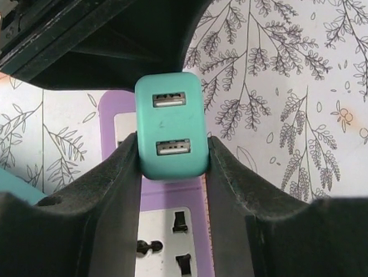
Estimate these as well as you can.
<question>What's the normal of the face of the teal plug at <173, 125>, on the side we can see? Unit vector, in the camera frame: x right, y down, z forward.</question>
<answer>[-0.01, -0.15, -0.99]</answer>
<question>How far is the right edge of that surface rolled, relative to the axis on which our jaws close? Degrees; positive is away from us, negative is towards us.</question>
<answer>-2</answer>
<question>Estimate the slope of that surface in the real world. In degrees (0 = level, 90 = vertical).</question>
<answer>3 deg.</answer>
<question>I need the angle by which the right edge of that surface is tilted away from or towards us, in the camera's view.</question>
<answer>3 deg towards.</answer>
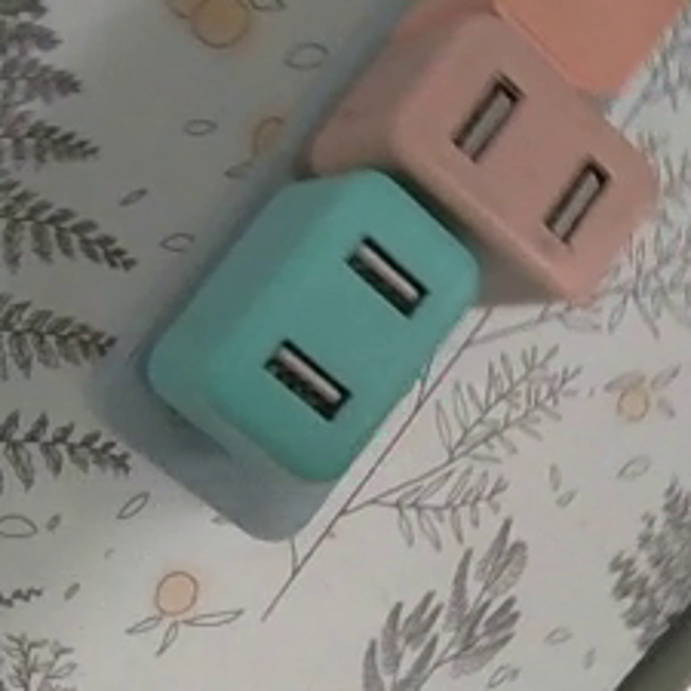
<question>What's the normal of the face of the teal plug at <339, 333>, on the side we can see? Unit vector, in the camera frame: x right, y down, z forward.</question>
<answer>[0.33, 0.02, -0.94]</answer>
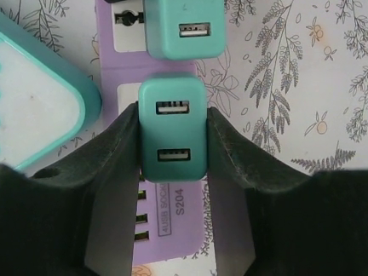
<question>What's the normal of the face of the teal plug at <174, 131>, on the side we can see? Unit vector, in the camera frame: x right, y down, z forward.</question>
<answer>[0.12, 0.25, -0.96]</answer>
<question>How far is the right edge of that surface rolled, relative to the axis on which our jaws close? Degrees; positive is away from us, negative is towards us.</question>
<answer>6</answer>
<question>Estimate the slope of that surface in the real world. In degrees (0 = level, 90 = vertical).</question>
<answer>6 deg.</answer>
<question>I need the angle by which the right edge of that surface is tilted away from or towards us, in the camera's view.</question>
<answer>6 deg away.</answer>
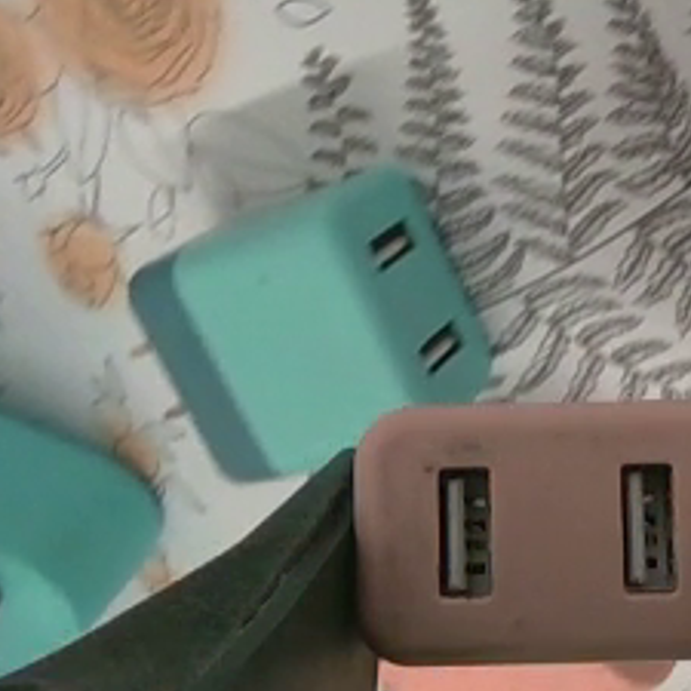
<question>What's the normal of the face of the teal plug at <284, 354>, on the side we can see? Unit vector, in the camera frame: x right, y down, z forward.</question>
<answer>[-0.50, 0.41, -0.76]</answer>
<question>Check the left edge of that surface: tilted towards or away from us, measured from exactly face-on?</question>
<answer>Away.</answer>
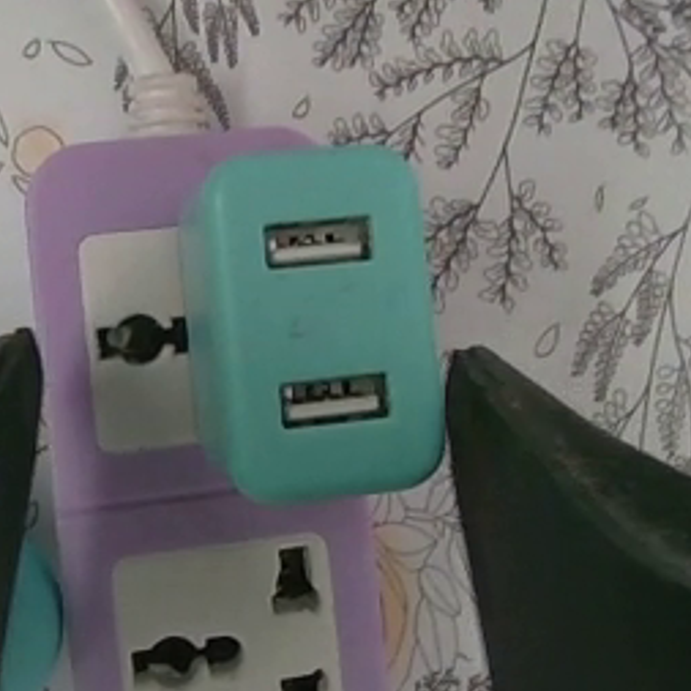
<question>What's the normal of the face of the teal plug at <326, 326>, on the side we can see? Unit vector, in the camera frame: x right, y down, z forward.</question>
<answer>[0.23, 0.01, -0.97]</answer>
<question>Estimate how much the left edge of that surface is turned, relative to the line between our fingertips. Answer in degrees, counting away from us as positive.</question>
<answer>-9</answer>
